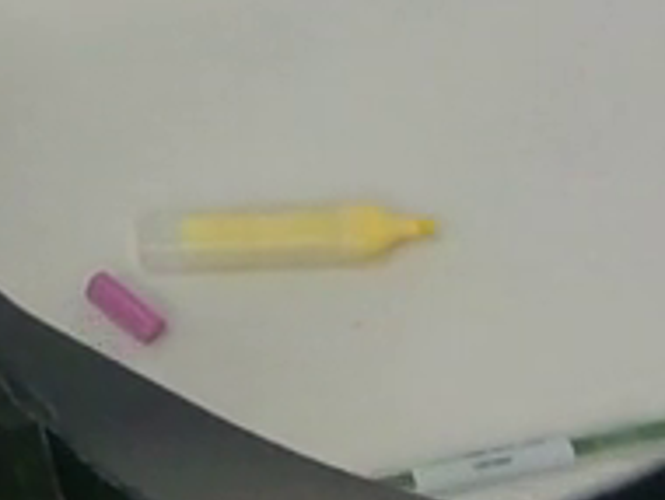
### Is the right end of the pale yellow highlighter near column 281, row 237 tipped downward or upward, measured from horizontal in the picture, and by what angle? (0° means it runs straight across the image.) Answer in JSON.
{"direction": "up", "degrees": 3}

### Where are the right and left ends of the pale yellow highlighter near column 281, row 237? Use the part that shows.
column 436, row 228 and column 137, row 246

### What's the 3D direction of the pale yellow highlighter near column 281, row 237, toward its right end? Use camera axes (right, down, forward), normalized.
[1.00, -0.09, 0.01]

